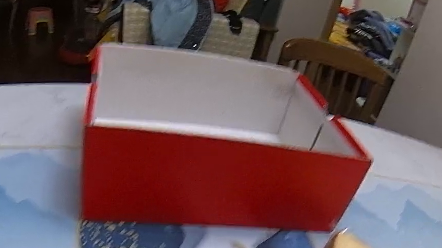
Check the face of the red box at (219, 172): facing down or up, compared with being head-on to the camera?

down

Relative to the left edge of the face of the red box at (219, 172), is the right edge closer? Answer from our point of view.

no

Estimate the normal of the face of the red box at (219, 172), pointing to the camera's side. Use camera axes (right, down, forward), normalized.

x=0.19, y=0.55, z=-0.81

